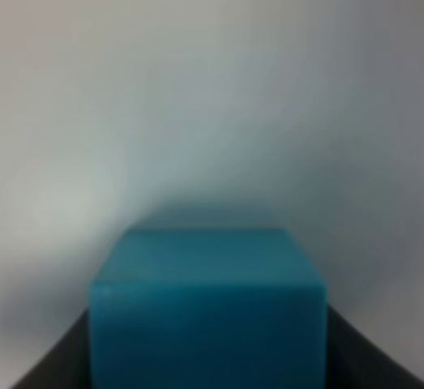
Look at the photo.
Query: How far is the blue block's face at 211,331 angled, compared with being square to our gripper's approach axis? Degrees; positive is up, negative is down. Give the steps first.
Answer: Normal (right, down, forward): x=0.07, y=0.17, z=-0.98
Fingers: x=-0.08, y=-0.38, z=0.92
Result: 13
